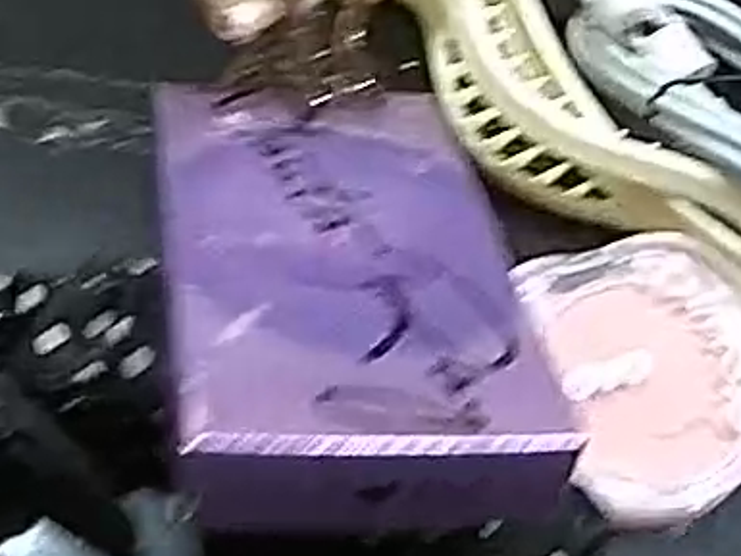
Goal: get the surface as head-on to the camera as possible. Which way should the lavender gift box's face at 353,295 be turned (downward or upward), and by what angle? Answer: turn it 52 degrees downward
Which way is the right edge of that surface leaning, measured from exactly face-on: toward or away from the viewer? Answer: away from the viewer
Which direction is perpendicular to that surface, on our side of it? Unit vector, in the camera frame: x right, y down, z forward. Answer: (0.17, -0.78, -0.60)
